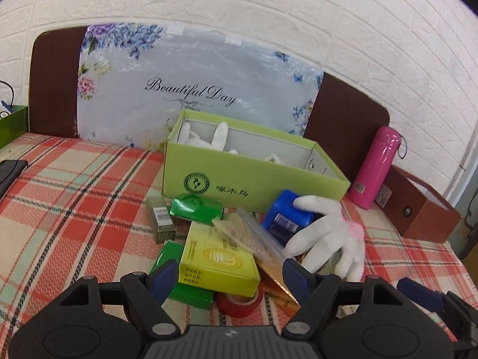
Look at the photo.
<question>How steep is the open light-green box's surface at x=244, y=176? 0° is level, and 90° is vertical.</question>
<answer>88 degrees</answer>
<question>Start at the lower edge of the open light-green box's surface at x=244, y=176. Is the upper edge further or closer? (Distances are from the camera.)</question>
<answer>closer</answer>
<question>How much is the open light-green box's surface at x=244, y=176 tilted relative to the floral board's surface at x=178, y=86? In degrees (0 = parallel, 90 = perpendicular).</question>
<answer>4 degrees</answer>
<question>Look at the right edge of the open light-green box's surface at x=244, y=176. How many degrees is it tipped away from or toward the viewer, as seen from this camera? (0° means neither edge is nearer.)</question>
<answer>6 degrees away</answer>
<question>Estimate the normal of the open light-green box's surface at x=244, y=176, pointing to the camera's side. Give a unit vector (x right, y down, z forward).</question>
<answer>[0.08, 0.55, -0.83]</answer>
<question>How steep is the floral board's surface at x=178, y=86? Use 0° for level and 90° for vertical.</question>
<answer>88 degrees</answer>
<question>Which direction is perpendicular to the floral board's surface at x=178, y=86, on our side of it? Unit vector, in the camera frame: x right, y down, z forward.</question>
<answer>[0.08, 0.49, -0.87]</answer>
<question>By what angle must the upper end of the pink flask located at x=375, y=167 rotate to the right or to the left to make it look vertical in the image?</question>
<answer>turn it 26 degrees left</answer>
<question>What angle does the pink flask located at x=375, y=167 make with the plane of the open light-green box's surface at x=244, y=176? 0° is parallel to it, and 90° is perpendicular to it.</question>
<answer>12 degrees</answer>
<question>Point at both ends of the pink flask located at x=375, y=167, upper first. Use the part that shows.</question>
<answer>x=392, y=128 and x=355, y=204</answer>
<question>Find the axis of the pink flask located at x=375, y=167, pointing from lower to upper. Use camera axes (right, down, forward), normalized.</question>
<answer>[0.37, -0.88, -0.29]</answer>
